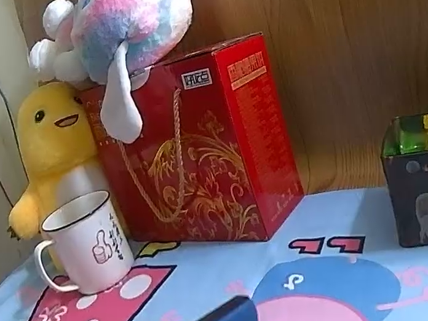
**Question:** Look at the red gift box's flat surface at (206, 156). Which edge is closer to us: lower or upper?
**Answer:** upper

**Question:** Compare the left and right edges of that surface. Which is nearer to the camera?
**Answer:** right

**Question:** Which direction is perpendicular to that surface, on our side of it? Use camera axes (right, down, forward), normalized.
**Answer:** x=-0.52, y=0.41, z=-0.76

